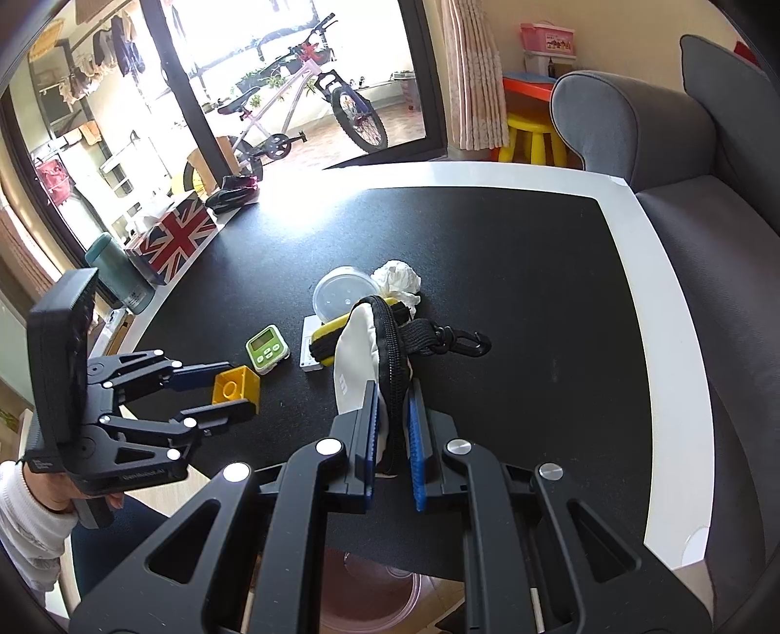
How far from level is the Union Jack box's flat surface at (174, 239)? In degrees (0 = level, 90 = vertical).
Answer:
89°
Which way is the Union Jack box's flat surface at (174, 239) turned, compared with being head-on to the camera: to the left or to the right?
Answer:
Right
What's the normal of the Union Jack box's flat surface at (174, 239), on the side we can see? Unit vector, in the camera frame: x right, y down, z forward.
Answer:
x=0.92, y=0.16, z=-0.35
